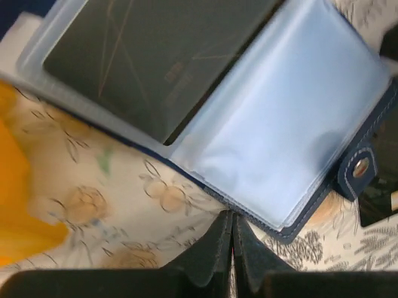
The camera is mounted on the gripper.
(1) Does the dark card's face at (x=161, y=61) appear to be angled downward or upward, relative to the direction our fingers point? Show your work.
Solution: Normal (right, down, forward): [0.24, 0.19, -0.95]
Fingers: [0.09, -0.69, 0.72]
Result: up
